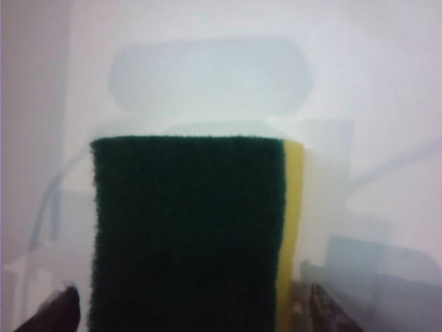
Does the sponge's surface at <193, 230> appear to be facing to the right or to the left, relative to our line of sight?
to the left
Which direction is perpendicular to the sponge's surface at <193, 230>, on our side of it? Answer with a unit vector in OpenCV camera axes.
(-0.40, 0.02, -0.92)
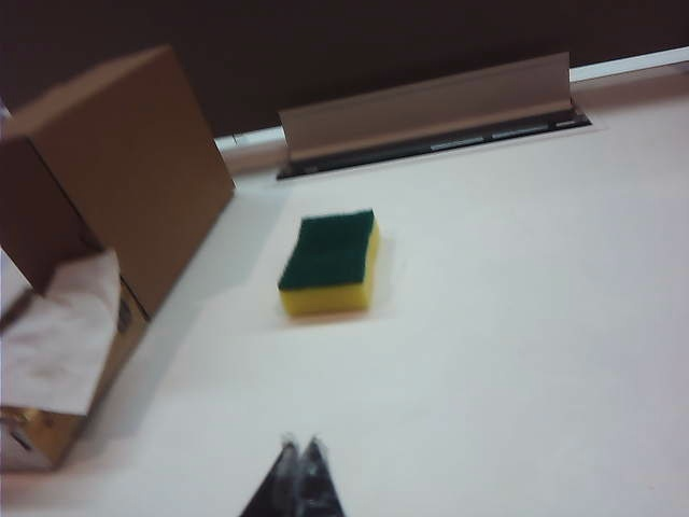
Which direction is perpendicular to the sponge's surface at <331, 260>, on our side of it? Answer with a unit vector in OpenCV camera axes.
(-0.23, -0.80, -0.56)
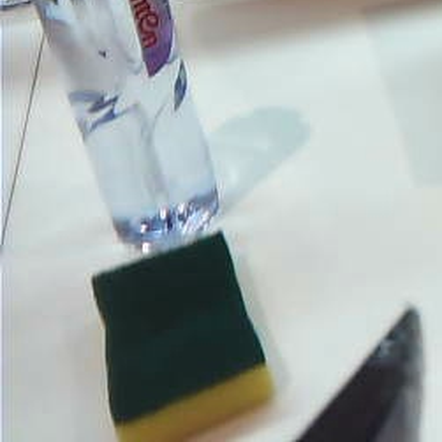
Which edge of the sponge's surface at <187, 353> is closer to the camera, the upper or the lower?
the lower edge
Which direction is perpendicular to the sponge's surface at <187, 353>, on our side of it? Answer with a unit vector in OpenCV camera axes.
(-0.21, -0.74, -0.64)
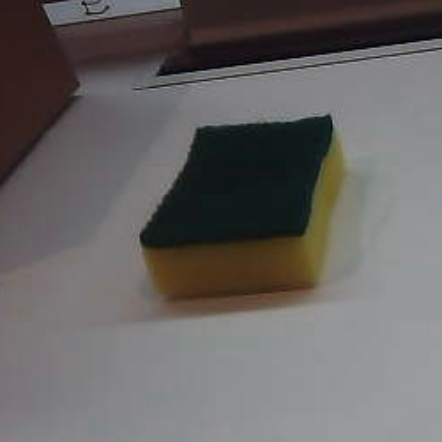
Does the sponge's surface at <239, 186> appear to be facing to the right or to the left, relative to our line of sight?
to the left
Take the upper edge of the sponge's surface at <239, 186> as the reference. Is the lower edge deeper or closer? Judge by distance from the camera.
closer
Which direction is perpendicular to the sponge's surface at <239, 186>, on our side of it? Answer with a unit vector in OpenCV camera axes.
(-0.26, -0.84, -0.48)
